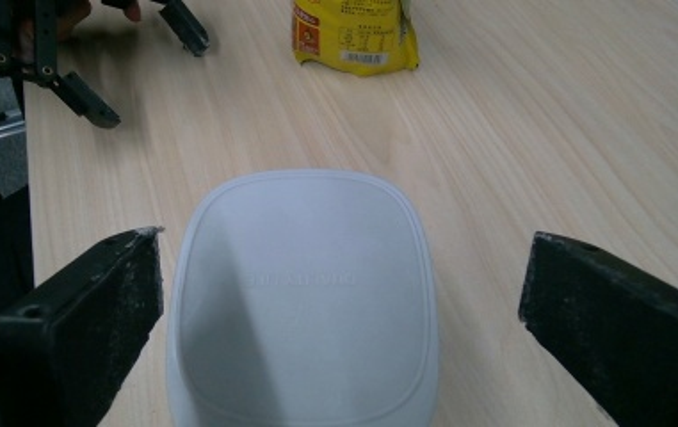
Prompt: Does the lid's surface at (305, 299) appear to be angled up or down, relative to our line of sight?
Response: up

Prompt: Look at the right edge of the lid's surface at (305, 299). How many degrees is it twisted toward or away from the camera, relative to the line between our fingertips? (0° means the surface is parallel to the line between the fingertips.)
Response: 3° toward

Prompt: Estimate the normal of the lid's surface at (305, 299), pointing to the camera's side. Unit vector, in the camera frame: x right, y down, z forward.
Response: (0.04, -0.44, -0.90)

